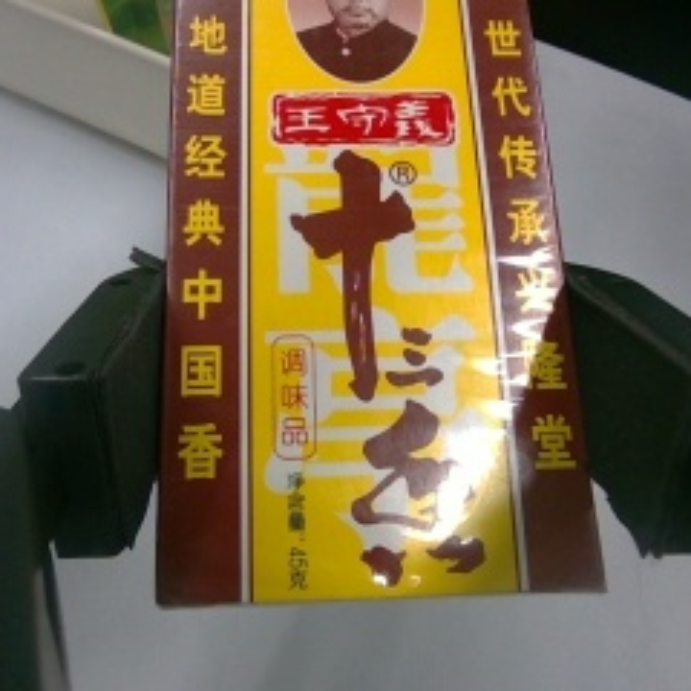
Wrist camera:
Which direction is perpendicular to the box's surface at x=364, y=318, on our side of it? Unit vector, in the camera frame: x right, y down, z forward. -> (0.08, -0.25, -0.97)
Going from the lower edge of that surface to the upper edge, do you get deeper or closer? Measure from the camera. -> deeper
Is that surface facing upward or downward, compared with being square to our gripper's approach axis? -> up
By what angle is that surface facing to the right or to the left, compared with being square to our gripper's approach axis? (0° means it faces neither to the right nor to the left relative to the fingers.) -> 3° right
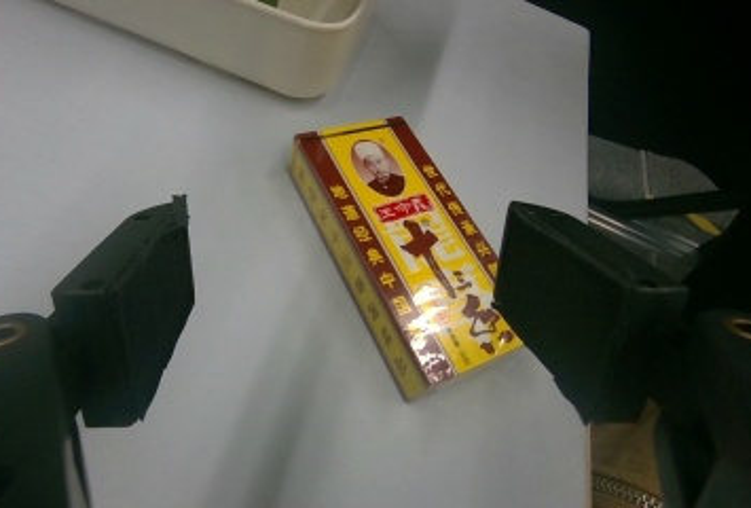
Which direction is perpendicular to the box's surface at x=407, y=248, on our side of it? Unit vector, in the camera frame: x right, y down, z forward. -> (0.31, -0.52, -0.80)
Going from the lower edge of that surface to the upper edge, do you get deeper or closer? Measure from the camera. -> deeper
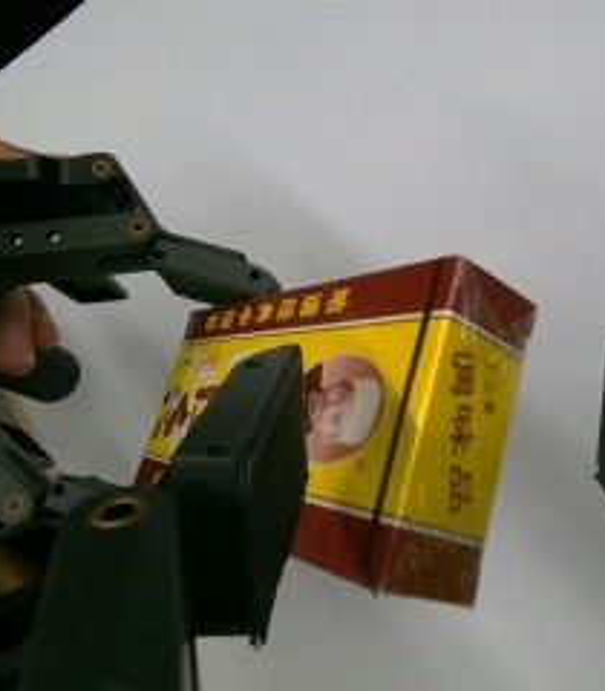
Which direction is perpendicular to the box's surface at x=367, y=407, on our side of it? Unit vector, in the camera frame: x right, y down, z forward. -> (-0.78, -0.34, -0.52)
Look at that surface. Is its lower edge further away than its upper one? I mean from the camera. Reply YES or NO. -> NO
